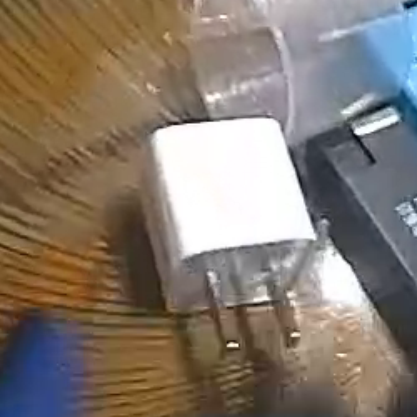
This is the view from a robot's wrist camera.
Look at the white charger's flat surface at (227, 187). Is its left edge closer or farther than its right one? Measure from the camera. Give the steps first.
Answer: Normal (right, down, forward): x=0.11, y=-0.49, z=-0.86
Result: closer
